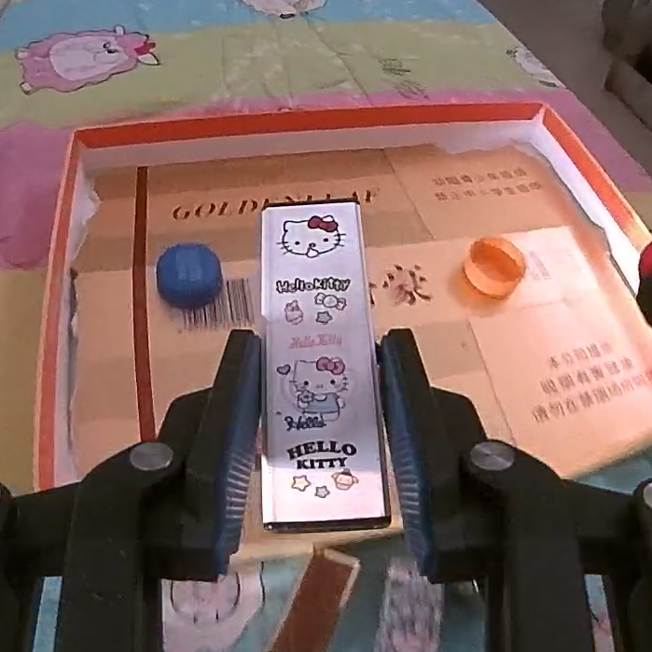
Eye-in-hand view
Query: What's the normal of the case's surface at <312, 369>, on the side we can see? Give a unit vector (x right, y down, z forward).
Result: x=0.04, y=-0.41, z=-0.91
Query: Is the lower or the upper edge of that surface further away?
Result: Upper
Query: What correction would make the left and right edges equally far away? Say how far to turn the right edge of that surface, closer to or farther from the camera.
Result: Turn it closer to the camera by 1 deg
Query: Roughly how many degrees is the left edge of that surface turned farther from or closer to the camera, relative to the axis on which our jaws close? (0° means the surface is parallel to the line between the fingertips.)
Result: Closer by 1 deg
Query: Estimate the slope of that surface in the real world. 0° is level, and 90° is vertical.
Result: 11 deg
